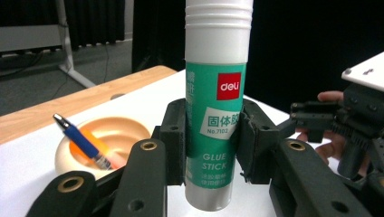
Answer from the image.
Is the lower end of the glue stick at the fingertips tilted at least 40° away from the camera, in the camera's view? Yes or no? No.
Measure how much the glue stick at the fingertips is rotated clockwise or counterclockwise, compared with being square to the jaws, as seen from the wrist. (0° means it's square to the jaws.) 2° clockwise.
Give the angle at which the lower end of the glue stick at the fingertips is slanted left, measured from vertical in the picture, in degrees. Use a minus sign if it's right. 4
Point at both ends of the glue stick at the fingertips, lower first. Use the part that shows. <207, 210> and <220, 0>
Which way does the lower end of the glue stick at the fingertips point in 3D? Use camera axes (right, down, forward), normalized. [-0.03, 0.96, 0.28]
